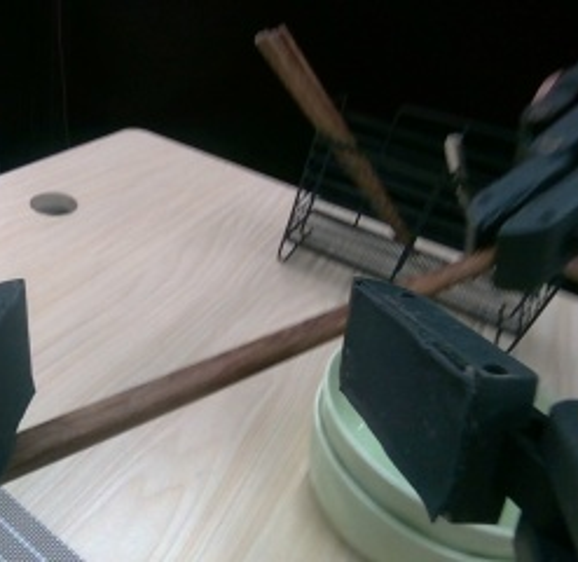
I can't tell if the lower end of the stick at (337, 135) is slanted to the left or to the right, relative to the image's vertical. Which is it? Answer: to the right
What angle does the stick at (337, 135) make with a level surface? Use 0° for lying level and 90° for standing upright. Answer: 42°
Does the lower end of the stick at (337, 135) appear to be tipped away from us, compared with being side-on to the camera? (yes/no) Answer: yes
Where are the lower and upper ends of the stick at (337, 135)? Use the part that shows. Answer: (408, 242) and (265, 28)
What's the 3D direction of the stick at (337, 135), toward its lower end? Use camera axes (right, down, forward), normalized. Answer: [0.51, 0.62, 0.60]
